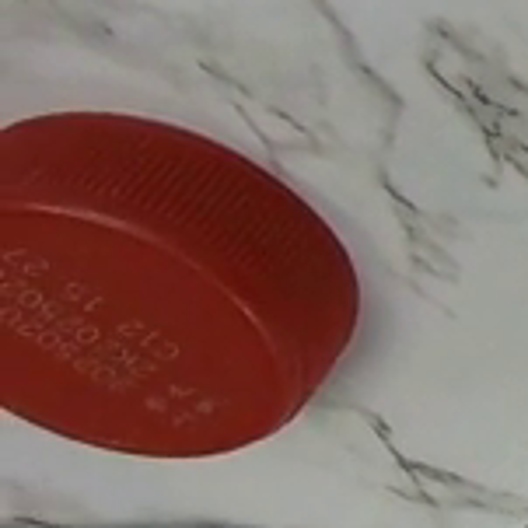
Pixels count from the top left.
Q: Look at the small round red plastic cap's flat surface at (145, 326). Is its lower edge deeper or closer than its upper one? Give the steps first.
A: Normal (right, down, forward): [-0.43, 0.62, -0.66]
Result: deeper
